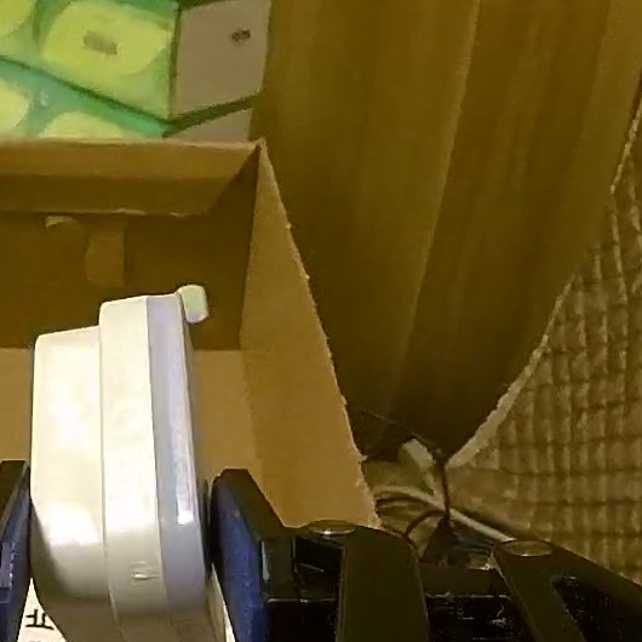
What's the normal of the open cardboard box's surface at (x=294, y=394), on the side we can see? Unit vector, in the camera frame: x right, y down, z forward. x=-0.98, y=0.00, z=-0.22
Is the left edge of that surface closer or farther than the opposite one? farther
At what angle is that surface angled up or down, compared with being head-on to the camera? down by 2°
